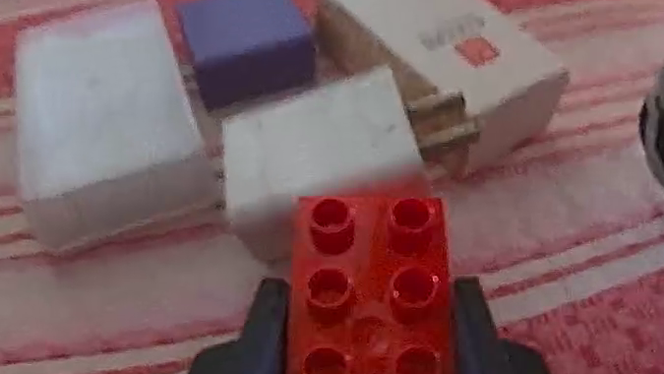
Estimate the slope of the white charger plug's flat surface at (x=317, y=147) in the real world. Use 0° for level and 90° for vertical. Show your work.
Normal (right, down, forward): [-0.23, -0.51, -0.83]
Up: [-0.01, -0.62, -0.78]
Result: 14 deg
